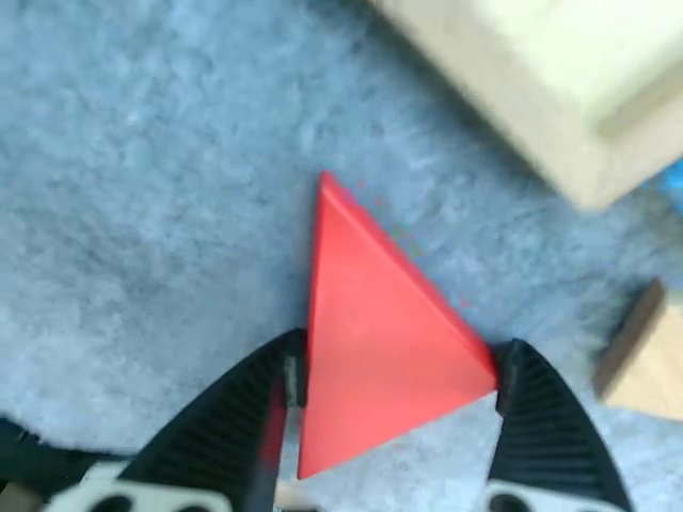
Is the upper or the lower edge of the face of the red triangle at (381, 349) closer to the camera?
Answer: upper
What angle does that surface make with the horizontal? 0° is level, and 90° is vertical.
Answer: 6 degrees
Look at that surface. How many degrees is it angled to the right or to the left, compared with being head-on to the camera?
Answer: 0 degrees
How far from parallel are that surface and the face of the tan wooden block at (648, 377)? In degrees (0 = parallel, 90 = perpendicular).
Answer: 6 degrees
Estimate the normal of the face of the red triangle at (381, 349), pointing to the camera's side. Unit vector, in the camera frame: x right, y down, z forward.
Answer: (-0.07, 0.50, -0.86)
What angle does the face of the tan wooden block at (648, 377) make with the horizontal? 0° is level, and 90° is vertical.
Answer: 3 degrees
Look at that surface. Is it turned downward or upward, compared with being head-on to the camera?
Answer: down
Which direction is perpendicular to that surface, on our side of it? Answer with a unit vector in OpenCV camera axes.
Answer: (-0.16, 0.56, -0.81)
